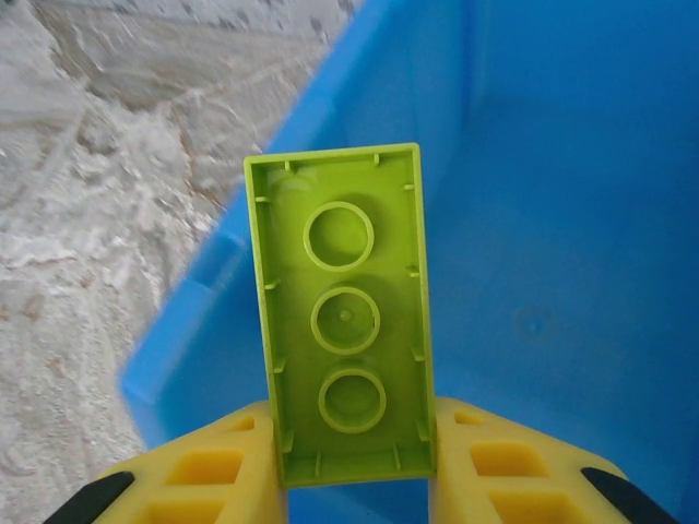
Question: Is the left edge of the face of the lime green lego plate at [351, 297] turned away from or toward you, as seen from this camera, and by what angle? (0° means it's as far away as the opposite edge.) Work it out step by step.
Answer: Normal (right, down, forward): (0.00, 0.04, -1.00)
Result: 0 deg.

